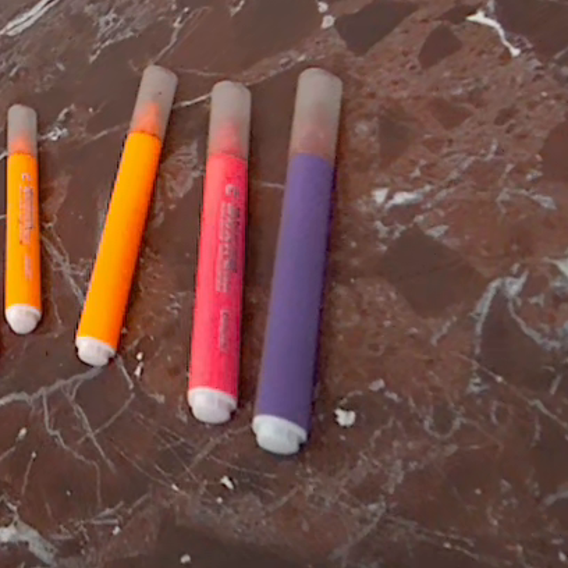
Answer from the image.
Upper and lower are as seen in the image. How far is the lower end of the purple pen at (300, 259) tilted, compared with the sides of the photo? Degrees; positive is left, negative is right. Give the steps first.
Ends: lower (276, 453); upper (324, 69)
Result: 7
